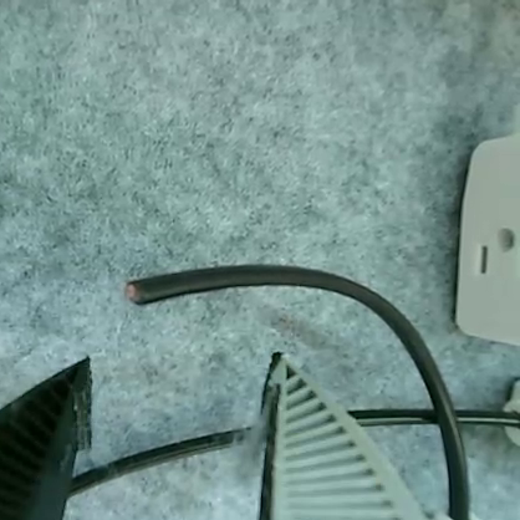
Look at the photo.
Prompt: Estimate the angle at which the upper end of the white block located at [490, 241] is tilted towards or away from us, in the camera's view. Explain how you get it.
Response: Ends: upper [490, 137]; lower [490, 342]
Axis, lower to upper (right, down, forward): (-0.03, -1.00, 0.01)
Result: 1° away from us.

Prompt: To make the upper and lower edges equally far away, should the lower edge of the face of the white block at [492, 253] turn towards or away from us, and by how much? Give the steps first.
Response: Normal (right, down, forward): (-0.91, 0.02, -0.41)
Result: Turn it 1° towards us.

